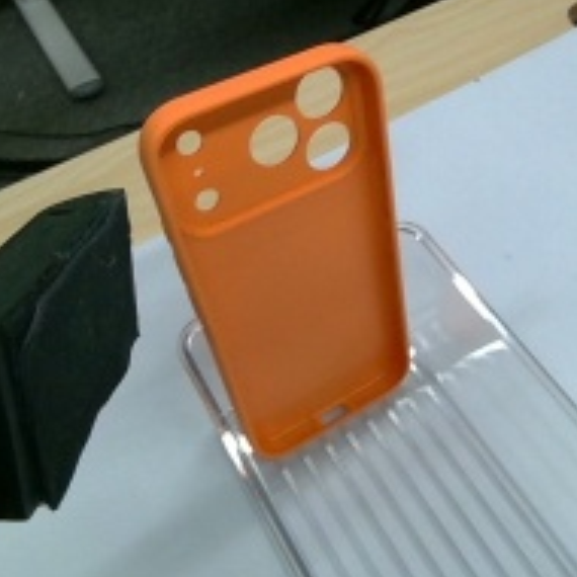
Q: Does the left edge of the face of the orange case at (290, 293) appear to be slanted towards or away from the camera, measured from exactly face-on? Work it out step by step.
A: Normal (right, down, forward): (0.42, 0.52, -0.74)
Result: towards
